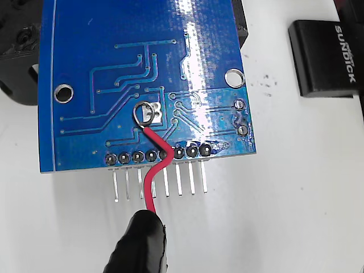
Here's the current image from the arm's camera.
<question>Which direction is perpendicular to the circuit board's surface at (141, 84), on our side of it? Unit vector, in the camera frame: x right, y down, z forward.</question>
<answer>[0.07, -0.20, -0.98]</answer>
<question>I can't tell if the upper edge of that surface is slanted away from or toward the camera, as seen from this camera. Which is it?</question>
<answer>away from the camera</answer>
